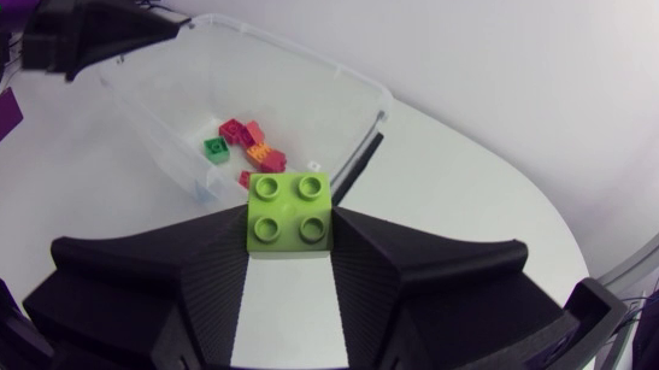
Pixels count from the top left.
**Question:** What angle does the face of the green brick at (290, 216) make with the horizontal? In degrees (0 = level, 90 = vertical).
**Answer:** 20°

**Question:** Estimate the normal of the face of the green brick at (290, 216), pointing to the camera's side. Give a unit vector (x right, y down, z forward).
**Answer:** (0.13, -0.24, -0.96)

